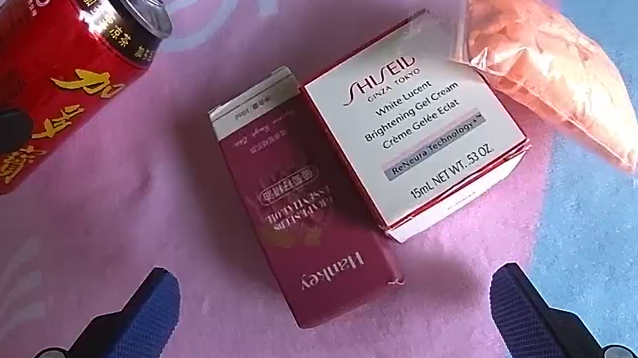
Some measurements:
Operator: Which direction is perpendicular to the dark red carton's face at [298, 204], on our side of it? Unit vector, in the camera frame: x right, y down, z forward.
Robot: (-0.27, -0.17, -0.95)
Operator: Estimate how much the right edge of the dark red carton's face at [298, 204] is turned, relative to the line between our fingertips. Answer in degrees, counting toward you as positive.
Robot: 14
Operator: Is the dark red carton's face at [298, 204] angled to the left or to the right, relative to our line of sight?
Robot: To the left
